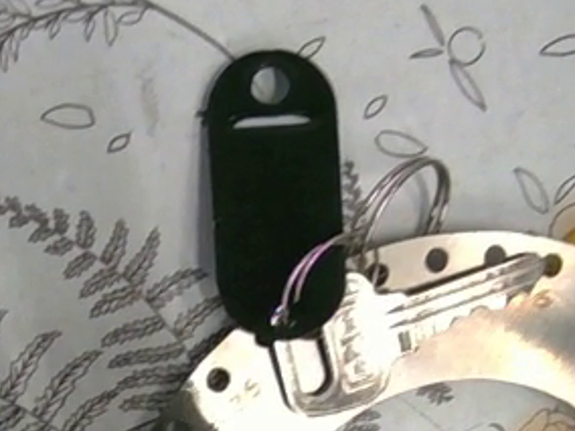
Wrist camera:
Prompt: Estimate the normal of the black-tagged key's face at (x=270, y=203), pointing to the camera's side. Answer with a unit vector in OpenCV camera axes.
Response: (0.13, -0.12, -0.98)

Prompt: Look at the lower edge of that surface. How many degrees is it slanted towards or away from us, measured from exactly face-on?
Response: Towards by 8 degrees.

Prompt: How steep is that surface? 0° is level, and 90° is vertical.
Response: 15 degrees.

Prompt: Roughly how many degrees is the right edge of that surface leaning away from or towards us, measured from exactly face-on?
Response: Away by 6 degrees.

